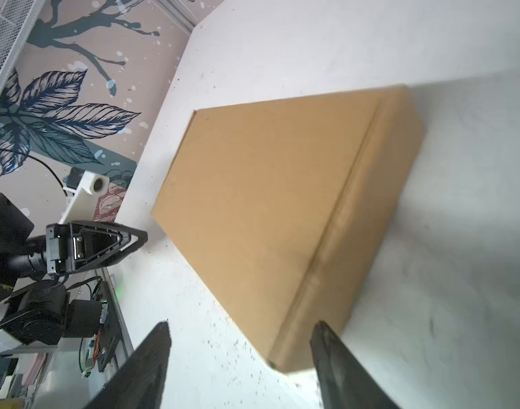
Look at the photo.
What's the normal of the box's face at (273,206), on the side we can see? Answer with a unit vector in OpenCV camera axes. x=-0.63, y=-0.31, z=-0.71
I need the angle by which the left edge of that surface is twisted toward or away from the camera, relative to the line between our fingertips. away by 43 deg
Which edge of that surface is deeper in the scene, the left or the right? left
